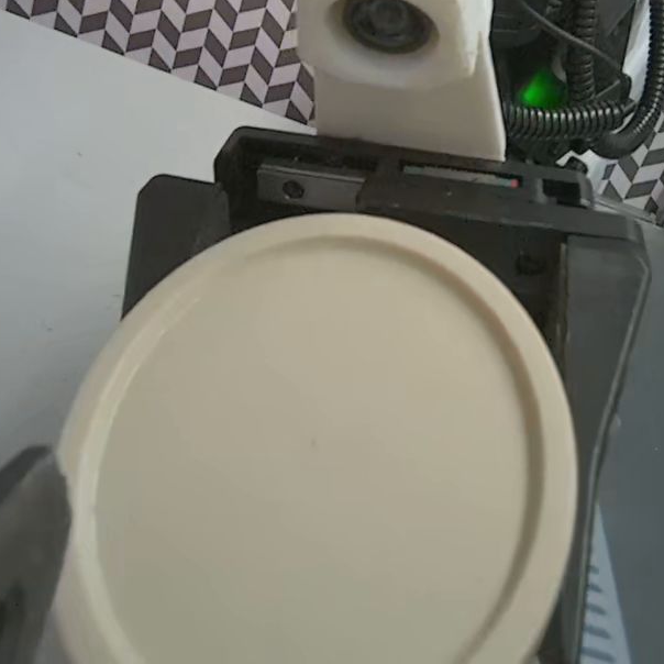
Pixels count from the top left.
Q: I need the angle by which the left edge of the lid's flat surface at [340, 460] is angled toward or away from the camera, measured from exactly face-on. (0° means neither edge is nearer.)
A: 0 degrees
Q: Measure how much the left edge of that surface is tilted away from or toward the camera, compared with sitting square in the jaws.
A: 3 degrees toward
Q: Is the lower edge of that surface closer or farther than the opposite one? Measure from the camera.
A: closer
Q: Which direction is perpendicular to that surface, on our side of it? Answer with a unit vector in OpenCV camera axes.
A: [-0.01, -0.52, -0.86]
